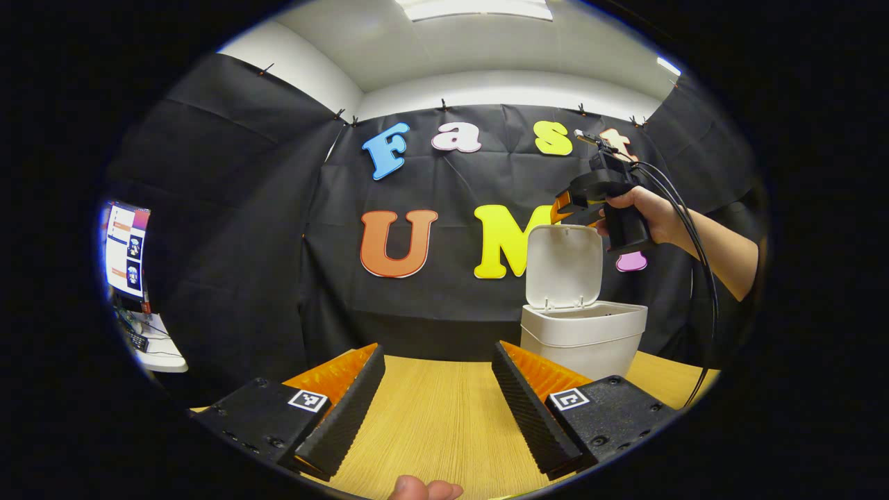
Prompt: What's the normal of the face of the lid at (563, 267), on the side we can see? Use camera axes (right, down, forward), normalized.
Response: x=-0.11, y=-0.02, z=-0.99

